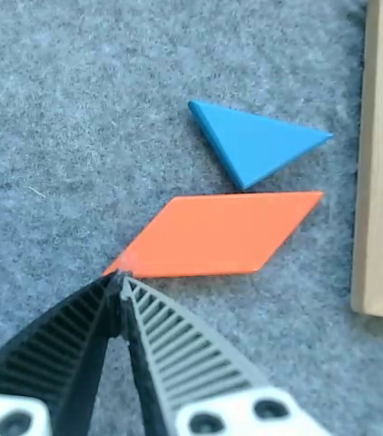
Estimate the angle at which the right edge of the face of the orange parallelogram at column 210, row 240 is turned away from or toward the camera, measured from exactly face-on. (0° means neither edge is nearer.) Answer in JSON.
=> {"direction": "away", "degrees": 9}
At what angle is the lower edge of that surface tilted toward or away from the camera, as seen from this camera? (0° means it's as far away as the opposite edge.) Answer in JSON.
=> {"direction": "toward", "degrees": 3}
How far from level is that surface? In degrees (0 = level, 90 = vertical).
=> 1°
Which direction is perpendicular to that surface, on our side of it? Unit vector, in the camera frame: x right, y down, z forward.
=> [0.12, -0.10, -0.99]
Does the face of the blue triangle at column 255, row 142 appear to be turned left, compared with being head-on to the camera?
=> no
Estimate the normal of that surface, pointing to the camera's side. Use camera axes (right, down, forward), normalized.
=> [0.11, -0.05, -0.99]
